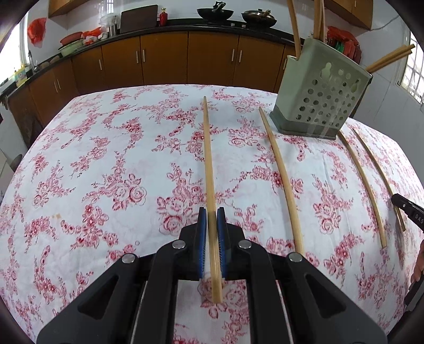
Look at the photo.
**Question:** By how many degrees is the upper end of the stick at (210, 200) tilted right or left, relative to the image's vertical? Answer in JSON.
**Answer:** {"direction": "left", "degrees": 4}

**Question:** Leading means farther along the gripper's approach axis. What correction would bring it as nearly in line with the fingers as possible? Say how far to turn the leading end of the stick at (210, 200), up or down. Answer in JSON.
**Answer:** {"turn": "down", "degrees": 36}

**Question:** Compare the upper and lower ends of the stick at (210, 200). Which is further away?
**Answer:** upper

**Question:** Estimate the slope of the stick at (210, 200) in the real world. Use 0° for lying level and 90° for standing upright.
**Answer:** 0°

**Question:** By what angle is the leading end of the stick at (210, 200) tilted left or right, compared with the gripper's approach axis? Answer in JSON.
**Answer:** {"direction": "left", "degrees": 4}

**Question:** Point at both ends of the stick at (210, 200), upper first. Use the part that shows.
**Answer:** (204, 96) and (217, 303)

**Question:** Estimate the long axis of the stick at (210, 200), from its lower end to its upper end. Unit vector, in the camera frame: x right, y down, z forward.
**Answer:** [-0.06, -0.78, 0.62]

